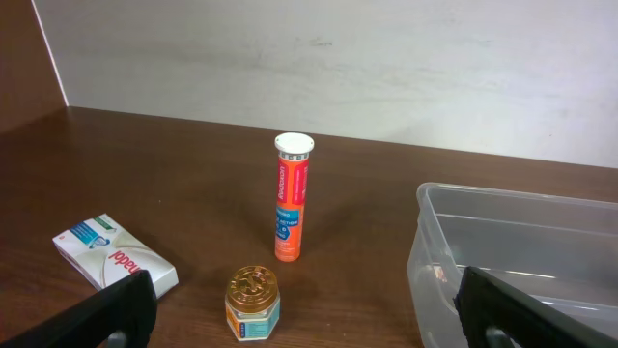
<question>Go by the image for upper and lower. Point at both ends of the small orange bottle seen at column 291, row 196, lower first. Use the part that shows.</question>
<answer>column 288, row 261 and column 294, row 132</answer>
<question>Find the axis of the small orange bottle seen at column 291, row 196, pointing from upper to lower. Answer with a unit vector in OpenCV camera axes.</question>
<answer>x=-0.06, y=0.84, z=0.54</answer>
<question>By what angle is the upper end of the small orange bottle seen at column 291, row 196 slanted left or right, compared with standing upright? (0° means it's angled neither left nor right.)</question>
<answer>Left by 1°</answer>
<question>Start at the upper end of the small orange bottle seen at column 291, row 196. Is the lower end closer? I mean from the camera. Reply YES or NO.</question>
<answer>NO</answer>
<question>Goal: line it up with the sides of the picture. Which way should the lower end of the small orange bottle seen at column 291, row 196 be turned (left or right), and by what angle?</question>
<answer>Turn it right by 2°</answer>
